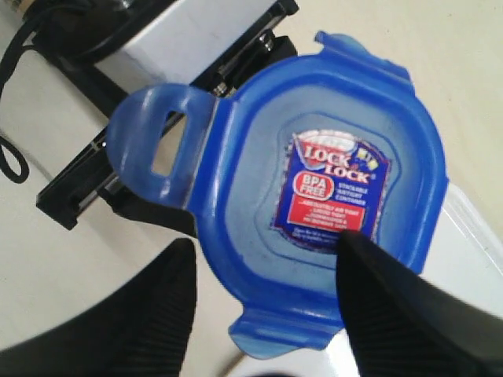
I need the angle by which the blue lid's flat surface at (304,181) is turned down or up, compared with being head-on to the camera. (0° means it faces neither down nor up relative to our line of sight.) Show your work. Normal (right, down, forward): [0.23, 0.14, -0.96]
Result: 7° down
